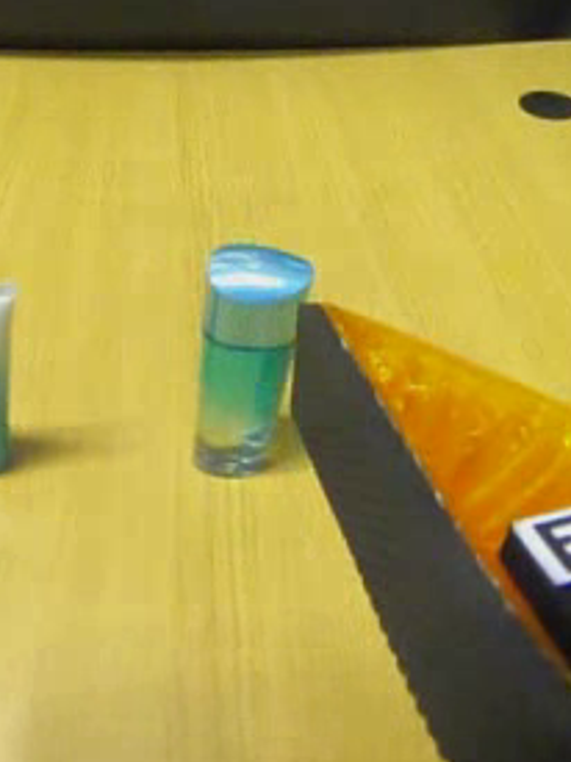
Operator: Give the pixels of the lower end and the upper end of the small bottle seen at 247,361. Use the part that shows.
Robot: 233,474 and 257,246
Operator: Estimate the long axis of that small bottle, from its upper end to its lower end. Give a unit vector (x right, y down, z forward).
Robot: (-0.07, 0.66, 0.75)
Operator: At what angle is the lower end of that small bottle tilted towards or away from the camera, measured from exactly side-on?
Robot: away from the camera by 48°
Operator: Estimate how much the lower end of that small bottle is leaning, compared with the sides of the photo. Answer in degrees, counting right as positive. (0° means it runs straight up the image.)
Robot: -6
